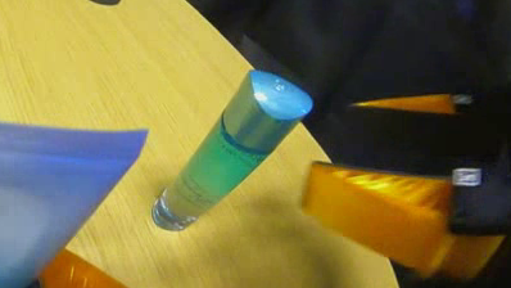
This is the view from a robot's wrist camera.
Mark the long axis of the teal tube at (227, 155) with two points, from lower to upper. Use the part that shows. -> (159, 225) and (286, 79)
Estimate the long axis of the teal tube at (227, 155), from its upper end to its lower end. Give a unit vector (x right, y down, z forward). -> (-0.51, 0.62, 0.59)
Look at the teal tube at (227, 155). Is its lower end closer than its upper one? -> Nope.
